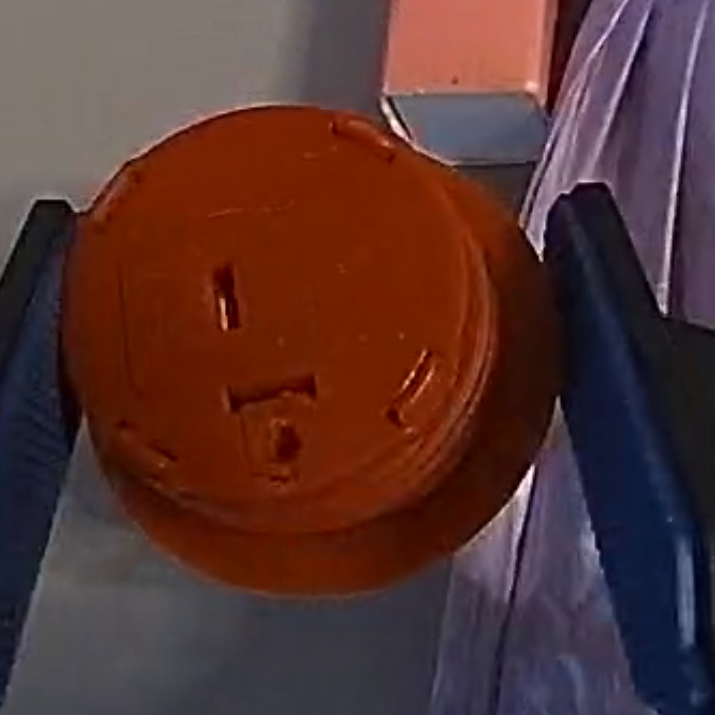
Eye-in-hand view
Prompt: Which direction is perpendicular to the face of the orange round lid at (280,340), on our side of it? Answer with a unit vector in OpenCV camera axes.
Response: [-0.14, -0.23, -0.96]

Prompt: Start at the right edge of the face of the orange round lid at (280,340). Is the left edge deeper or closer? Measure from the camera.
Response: deeper

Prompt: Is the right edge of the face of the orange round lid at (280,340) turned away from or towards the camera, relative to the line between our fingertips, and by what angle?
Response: 9° towards the camera

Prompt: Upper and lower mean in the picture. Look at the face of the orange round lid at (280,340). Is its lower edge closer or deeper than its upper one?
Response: closer

